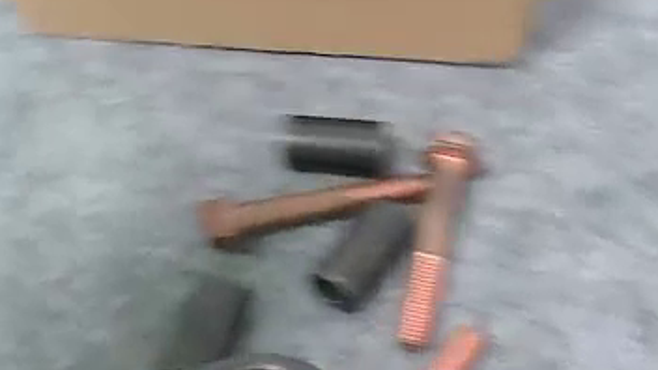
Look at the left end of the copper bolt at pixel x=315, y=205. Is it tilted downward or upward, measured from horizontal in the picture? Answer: down
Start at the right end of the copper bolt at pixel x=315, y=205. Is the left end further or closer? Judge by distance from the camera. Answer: closer
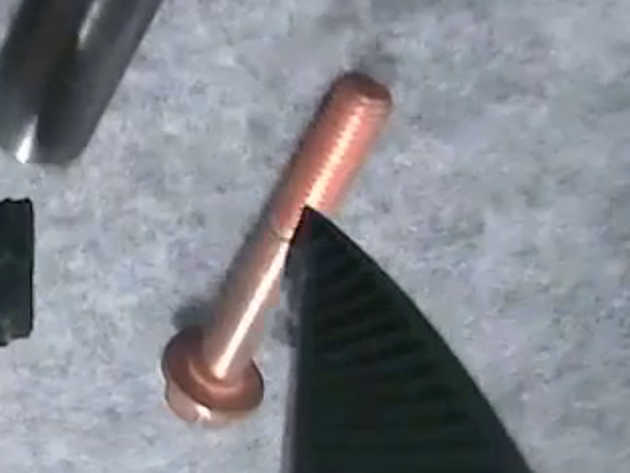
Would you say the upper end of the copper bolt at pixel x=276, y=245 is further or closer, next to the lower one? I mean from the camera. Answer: closer
